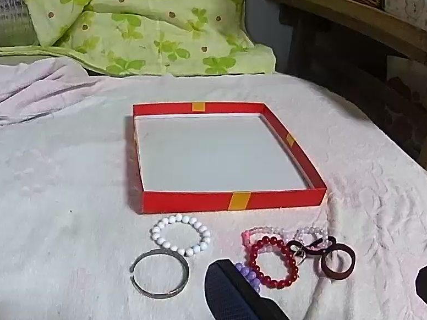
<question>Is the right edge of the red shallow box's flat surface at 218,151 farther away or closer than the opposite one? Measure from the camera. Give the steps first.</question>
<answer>Normal (right, down, forward): x=0.13, y=-0.83, z=-0.54
Result: Farther away</answer>
